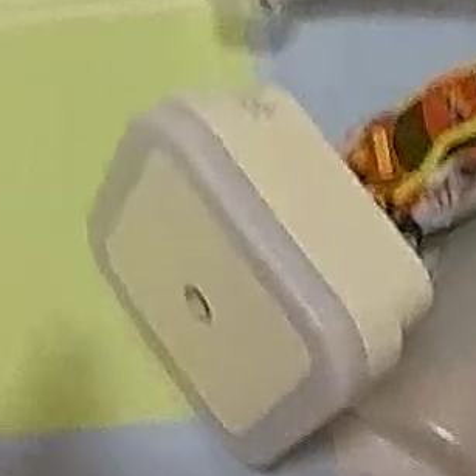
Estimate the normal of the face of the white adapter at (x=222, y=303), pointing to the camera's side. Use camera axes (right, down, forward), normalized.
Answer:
[-0.74, 0.44, -0.50]
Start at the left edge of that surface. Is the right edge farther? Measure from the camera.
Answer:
no
